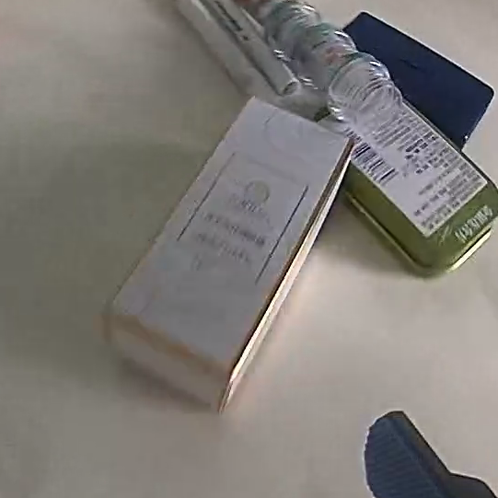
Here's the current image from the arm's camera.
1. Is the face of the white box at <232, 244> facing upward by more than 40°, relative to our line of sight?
No.
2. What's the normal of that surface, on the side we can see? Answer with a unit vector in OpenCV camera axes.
(0.08, -0.48, -0.87)
